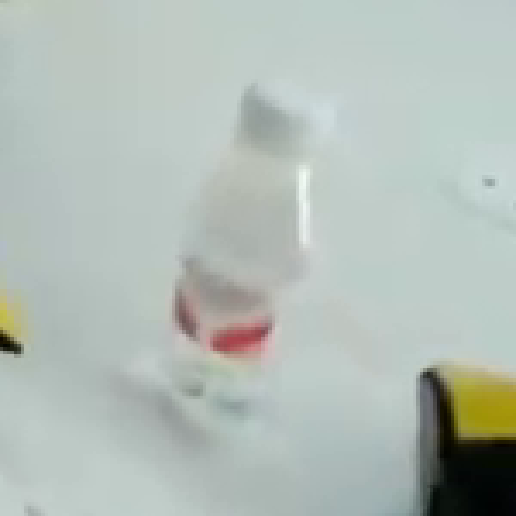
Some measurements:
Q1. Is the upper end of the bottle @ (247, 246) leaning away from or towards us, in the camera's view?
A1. Towards us.

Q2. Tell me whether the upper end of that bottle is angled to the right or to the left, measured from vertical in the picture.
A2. To the right.

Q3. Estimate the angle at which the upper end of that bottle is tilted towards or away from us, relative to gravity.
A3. 10° away from us.

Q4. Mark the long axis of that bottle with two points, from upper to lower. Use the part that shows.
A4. (288, 87) and (202, 403)

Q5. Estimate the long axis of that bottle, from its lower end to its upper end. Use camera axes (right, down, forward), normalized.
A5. x=0.23, y=-0.82, z=-0.52

